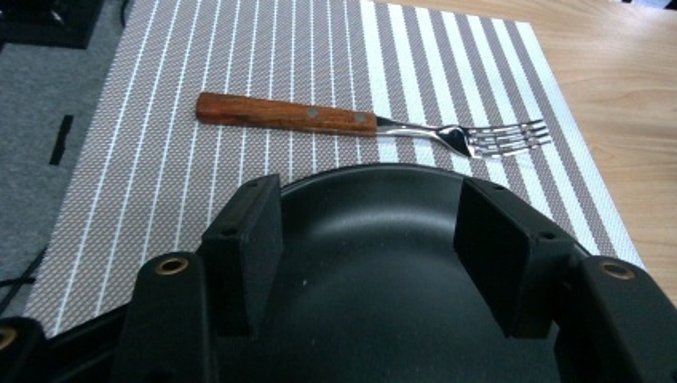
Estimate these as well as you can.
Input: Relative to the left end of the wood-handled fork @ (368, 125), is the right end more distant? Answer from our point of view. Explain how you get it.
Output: Ends: right (548, 147); left (197, 105)
Axis, left to right (right, down, forward): [0.97, 0.07, 0.24]
Result: yes
